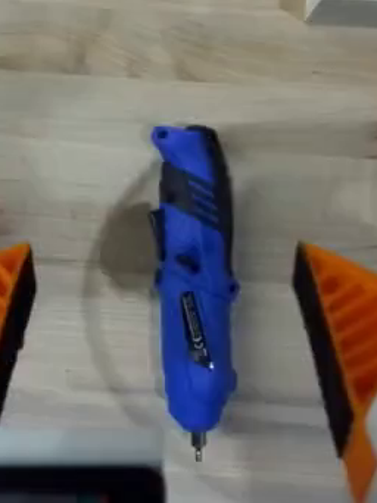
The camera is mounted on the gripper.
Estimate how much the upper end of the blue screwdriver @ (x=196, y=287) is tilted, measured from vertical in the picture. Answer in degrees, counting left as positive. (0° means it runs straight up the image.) 1
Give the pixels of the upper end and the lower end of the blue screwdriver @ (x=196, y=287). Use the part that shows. (x=194, y=125) and (x=198, y=461)
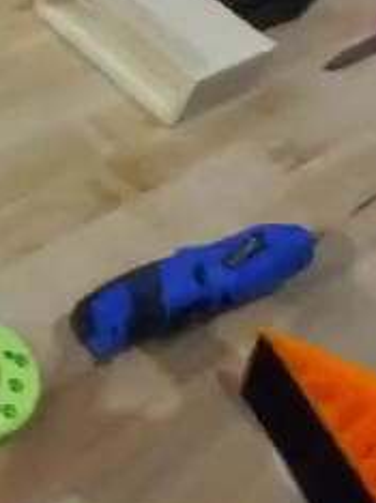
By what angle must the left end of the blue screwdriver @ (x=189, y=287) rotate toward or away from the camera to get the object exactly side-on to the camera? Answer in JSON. {"turn": "away", "degrees": 40}
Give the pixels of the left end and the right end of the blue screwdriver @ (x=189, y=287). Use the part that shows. (x=74, y=332) and (x=317, y=237)
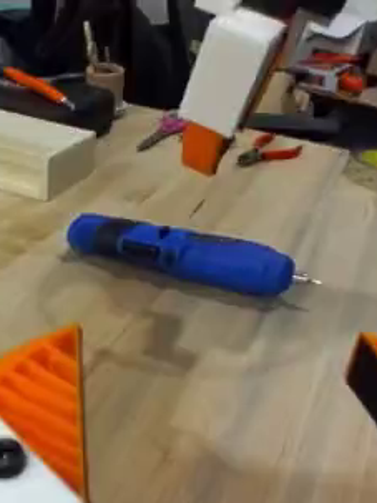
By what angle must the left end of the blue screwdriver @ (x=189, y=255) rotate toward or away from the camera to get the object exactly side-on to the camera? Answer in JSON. {"turn": "toward", "degrees": 10}
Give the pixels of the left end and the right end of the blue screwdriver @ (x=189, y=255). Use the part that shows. (x=68, y=228) and (x=319, y=284)
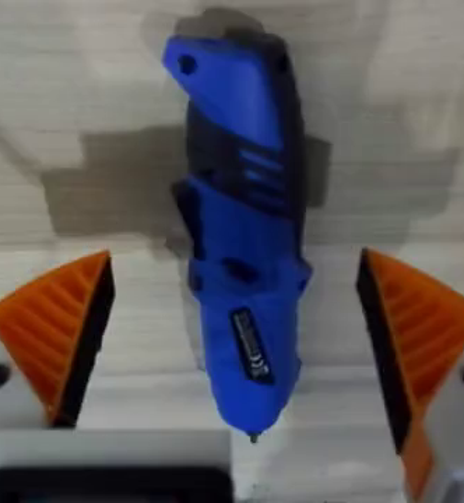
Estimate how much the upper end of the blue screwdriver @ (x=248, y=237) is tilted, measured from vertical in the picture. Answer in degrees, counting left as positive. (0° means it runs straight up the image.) 3
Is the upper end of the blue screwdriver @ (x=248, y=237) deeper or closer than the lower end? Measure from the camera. closer
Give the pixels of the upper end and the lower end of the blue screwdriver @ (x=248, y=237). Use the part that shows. (x=238, y=30) and (x=258, y=441)
